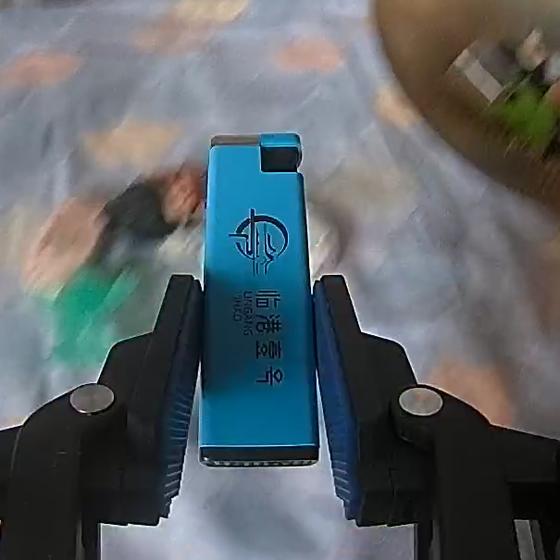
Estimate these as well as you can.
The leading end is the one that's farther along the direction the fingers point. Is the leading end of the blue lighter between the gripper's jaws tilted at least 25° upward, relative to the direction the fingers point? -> Yes.
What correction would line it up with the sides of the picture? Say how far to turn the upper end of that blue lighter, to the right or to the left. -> Turn it 1° to the right.
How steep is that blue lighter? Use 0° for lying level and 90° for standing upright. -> 11°.
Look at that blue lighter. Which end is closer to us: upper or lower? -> The lower end.
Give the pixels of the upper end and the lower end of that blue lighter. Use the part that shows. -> [255, 133] and [260, 468]
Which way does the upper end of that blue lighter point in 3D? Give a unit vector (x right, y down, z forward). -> x=-0.03, y=-0.92, z=0.38
